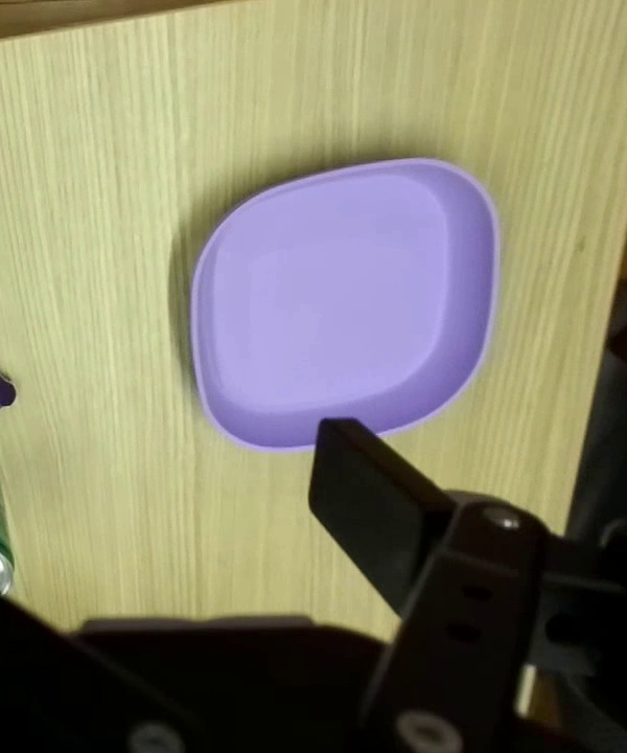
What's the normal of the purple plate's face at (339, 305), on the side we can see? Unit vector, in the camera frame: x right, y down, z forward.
x=0.40, y=0.42, z=-0.82

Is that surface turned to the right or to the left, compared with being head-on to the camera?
To the right.

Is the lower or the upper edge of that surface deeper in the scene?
The lower edge.

